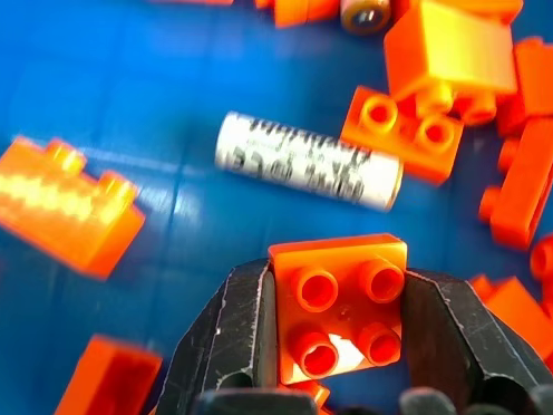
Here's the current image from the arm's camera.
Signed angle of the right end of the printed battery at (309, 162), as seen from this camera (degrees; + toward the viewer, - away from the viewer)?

1

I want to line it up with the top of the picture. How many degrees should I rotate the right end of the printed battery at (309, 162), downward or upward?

Turn it upward by 17 degrees.

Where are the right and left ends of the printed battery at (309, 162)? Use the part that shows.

(399, 190) and (217, 135)

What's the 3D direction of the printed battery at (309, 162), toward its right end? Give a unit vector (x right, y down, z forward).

x=0.96, y=0.28, z=-0.05

